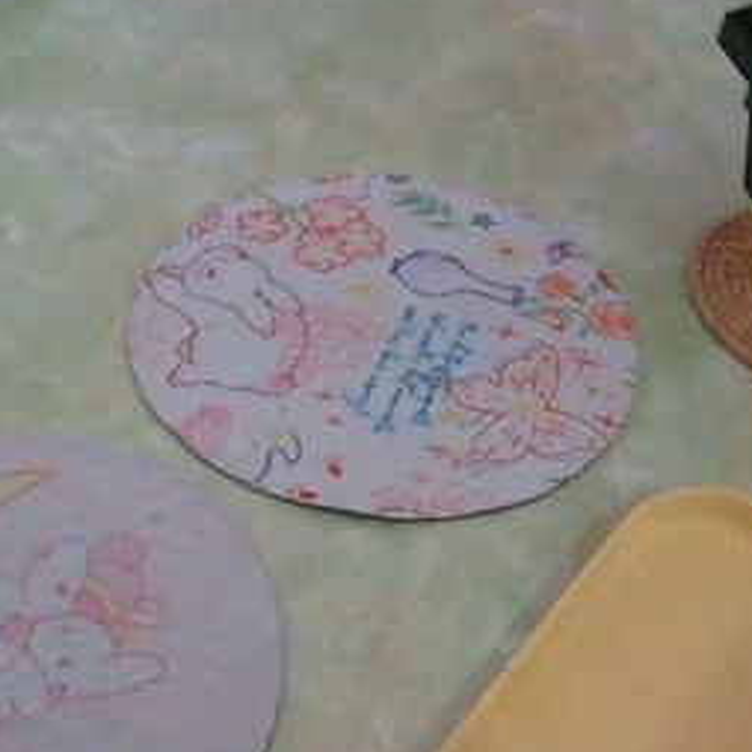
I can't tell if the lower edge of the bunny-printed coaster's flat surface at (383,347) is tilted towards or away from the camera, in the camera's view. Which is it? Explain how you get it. Normal (right, down, forward): [0.01, -0.70, -0.72]
Result: towards
